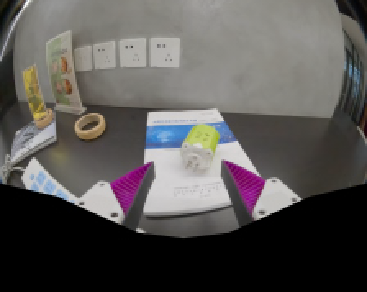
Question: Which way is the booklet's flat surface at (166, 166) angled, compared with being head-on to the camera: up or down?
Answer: Up

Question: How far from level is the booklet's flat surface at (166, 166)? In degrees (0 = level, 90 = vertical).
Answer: 1 degree

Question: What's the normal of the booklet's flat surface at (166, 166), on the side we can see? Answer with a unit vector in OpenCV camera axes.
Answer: (0.03, -0.70, -0.71)

